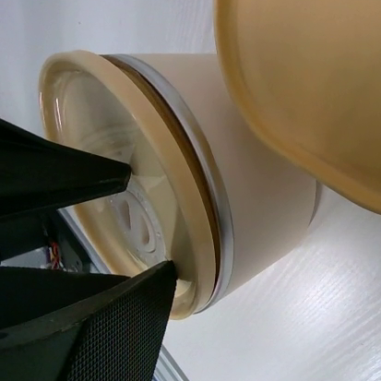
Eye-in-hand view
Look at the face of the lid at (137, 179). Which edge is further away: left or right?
Left
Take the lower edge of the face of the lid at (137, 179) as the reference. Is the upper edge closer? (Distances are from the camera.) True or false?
True
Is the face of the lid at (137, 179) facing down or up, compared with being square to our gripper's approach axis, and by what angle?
Up by 17 degrees
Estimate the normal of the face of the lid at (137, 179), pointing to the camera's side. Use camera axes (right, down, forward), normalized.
x=-0.79, y=0.38, z=-0.48
